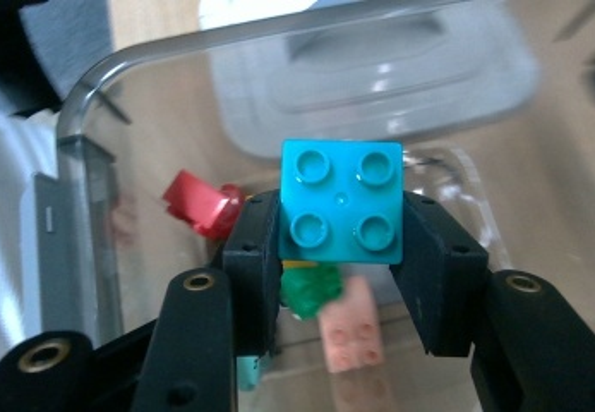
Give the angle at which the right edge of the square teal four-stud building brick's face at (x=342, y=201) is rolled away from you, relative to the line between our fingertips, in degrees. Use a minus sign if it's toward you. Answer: -2
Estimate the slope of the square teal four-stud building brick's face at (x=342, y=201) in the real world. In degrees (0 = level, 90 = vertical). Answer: 10 degrees
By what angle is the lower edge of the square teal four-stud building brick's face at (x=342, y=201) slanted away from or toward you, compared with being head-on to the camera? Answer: 6 degrees toward
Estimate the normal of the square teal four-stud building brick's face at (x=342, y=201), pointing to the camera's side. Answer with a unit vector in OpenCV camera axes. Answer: x=-0.05, y=-0.09, z=-0.99
